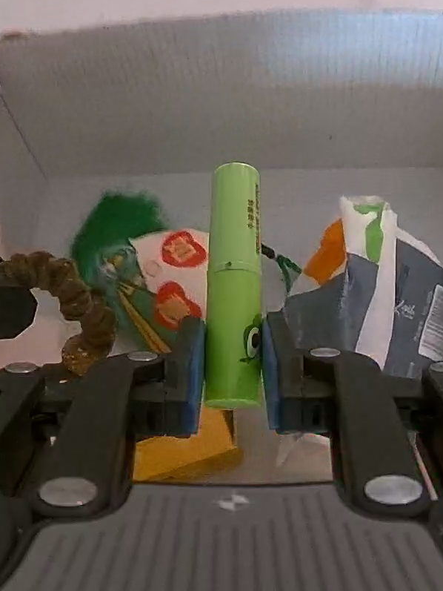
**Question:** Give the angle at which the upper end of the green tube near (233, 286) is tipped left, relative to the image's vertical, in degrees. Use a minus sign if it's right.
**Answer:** -1

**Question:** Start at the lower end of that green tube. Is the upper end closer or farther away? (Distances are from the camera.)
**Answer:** farther away

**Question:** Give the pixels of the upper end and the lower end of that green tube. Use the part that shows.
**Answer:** (235, 161) and (232, 409)

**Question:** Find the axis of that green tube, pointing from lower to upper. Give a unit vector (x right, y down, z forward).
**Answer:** (0.02, -0.87, 0.48)

